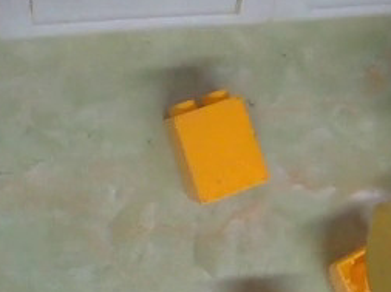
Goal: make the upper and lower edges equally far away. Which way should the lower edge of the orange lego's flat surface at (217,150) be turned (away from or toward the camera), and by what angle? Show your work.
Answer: Normal (right, down, forward): [0.18, 0.00, -0.98]
Result: 0°
